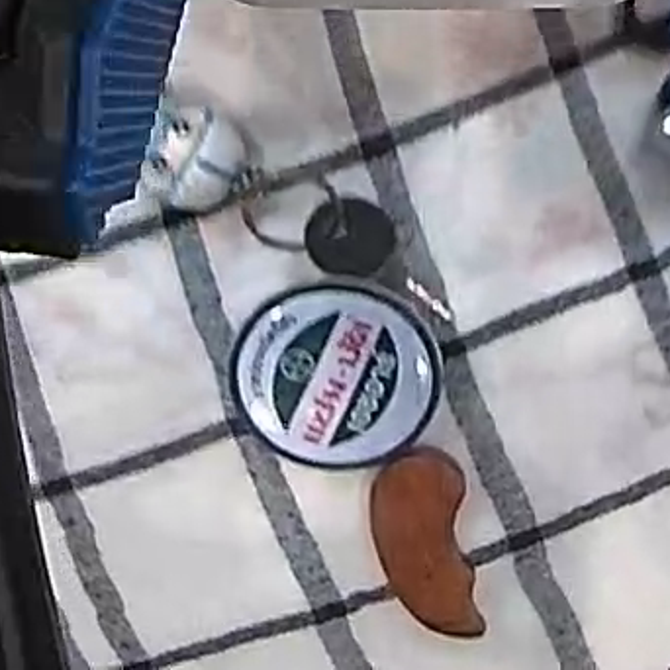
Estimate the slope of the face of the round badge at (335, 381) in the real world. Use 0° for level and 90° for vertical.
0°
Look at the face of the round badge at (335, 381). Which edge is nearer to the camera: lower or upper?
Upper
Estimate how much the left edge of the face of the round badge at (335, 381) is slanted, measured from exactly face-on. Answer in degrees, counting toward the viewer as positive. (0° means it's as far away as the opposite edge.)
-1
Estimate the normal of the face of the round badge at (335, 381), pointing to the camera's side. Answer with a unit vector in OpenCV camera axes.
[-0.01, 0.10, -0.99]
